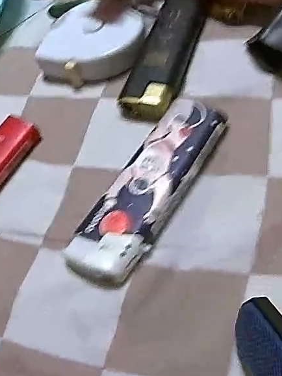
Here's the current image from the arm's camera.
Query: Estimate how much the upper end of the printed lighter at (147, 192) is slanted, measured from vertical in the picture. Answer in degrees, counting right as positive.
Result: 35
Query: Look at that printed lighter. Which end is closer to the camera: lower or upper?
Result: Lower
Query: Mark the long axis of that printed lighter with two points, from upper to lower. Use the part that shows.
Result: (208, 103) and (84, 279)
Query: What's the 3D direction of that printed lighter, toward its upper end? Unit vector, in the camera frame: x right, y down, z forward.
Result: (0.55, -0.77, 0.32)
